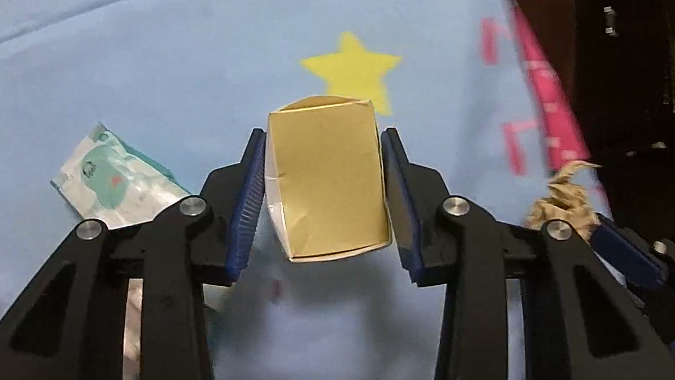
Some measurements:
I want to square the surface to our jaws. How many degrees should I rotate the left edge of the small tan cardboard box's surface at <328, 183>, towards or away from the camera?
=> 0°
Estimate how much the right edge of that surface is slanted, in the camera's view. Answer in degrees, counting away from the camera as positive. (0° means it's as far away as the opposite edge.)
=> 2
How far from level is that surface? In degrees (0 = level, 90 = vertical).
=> 7°
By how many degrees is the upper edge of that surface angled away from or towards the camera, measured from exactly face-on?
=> towards by 1°
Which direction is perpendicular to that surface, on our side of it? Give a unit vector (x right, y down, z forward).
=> [0.05, 0.04, -1.00]
